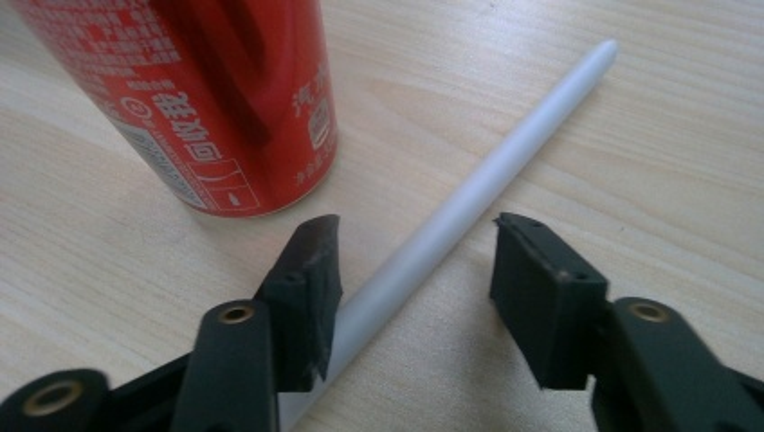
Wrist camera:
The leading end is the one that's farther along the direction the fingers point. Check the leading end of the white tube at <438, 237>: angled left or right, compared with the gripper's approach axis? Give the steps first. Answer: Ends: upper <613, 40>; lower <274, 421>
Axis, lower to upper (right, down, forward): [0.66, -0.67, 0.33]
Fingers: [-0.01, -0.31, 0.95]
Result: right
